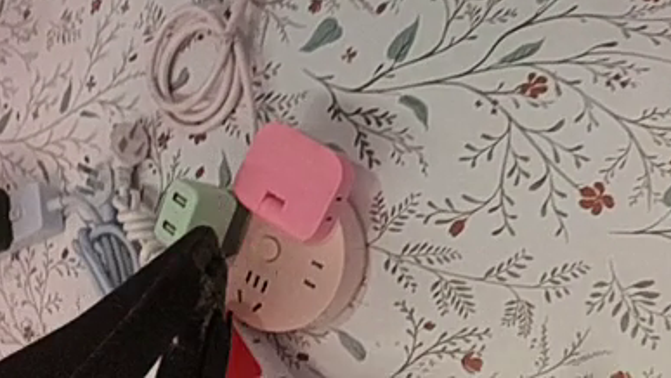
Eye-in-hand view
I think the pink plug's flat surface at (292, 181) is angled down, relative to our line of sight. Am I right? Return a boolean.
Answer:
False
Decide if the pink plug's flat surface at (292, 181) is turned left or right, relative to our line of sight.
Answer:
Left
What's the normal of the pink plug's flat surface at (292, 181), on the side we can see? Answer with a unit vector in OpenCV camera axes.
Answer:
x=-0.47, y=-0.11, z=-0.87
